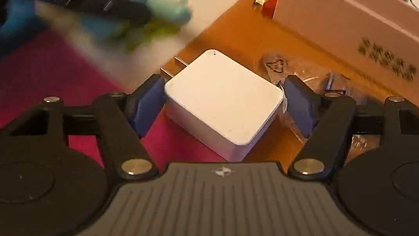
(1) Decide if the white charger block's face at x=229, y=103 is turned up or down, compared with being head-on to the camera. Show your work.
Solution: Normal (right, down, forward): x=0.02, y=-0.47, z=-0.88
Result: Up.
